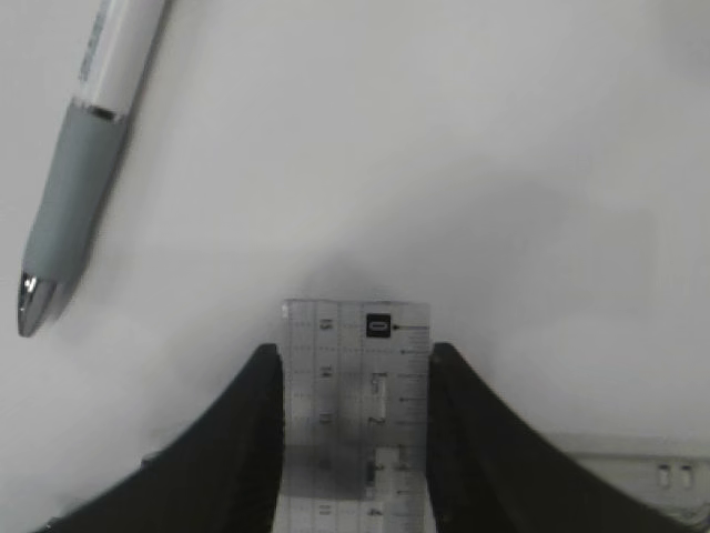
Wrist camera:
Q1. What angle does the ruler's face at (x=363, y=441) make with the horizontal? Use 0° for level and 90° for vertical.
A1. 2 deg.

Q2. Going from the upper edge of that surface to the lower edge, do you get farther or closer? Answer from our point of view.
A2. Farther.

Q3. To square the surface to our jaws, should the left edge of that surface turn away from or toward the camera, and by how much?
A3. Turn it toward the camera by 6 deg.

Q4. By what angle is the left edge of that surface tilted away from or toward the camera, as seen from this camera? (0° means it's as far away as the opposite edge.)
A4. Away from the camera by 4 deg.

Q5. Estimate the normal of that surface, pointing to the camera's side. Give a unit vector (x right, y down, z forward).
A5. (-0.08, 0.15, -0.98)

